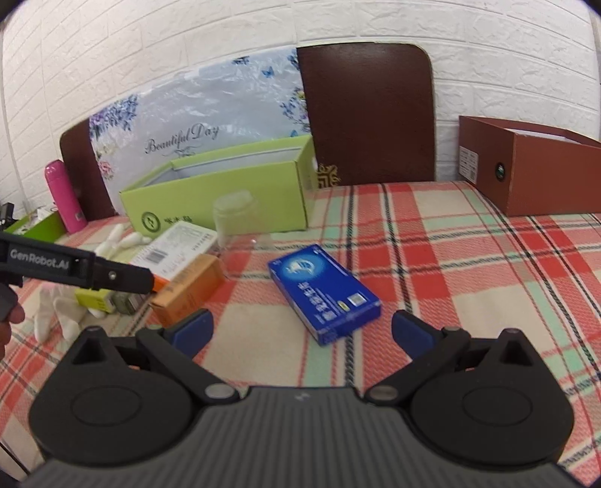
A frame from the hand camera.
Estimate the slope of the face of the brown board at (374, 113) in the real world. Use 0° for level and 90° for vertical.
85°
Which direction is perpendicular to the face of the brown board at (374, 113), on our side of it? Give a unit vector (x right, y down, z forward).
x=-0.14, y=0.49, z=-0.86
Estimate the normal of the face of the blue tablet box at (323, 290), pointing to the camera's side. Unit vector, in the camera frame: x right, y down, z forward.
x=-0.16, y=-0.84, z=-0.52
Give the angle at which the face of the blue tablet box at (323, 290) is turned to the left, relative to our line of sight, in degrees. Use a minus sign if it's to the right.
10
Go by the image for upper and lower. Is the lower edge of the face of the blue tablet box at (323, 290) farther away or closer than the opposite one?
closer
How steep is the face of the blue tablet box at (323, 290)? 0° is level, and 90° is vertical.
2°
